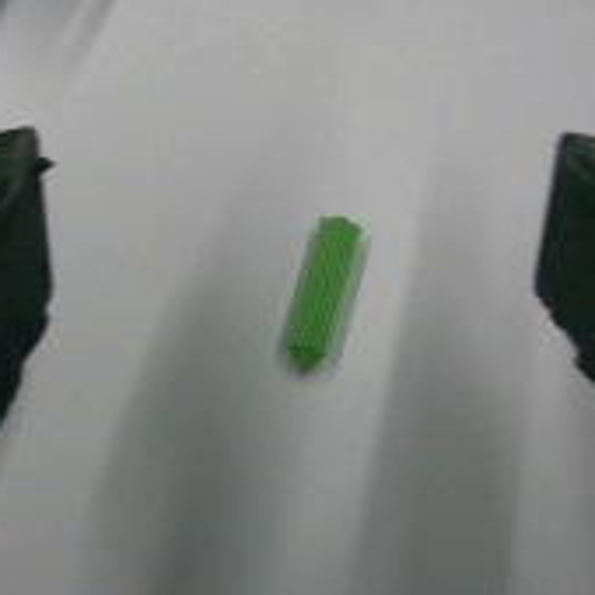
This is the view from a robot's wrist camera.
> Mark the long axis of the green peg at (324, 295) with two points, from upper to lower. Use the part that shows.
(347, 218) and (301, 373)
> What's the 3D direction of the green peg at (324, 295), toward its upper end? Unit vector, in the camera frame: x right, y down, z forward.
x=0.27, y=-0.87, z=0.41
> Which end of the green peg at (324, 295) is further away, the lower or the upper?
The upper end
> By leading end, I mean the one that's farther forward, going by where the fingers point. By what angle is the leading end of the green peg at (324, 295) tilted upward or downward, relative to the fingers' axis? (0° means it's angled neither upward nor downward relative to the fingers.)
Upward by 42 degrees
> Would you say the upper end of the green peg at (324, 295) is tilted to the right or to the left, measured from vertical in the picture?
To the right
